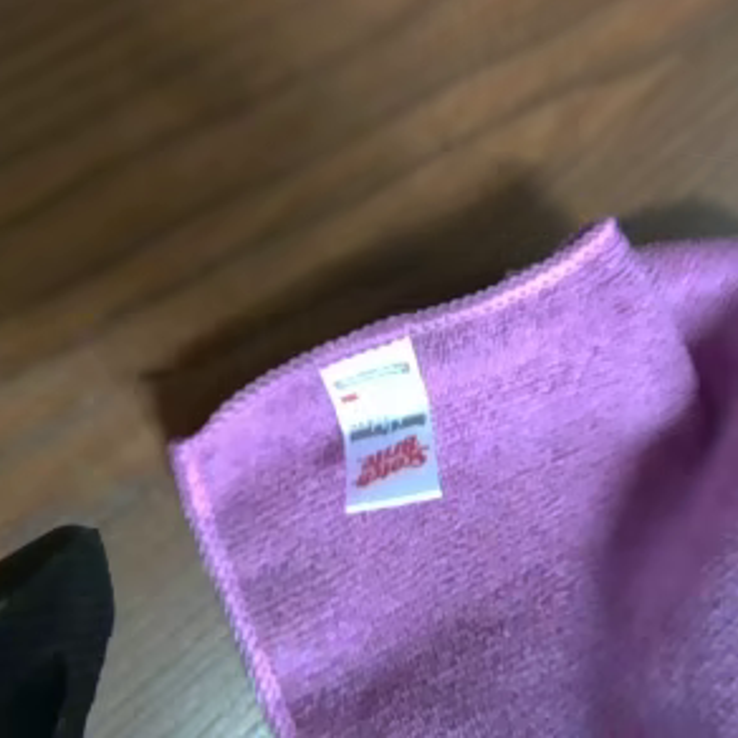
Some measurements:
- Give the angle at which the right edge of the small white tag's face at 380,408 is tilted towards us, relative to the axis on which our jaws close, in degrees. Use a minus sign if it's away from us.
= -15
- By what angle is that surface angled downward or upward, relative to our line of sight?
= 24 degrees down
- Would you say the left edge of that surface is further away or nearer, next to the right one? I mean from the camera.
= nearer
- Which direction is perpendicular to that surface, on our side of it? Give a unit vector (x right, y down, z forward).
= x=0.20, y=0.36, z=-0.91
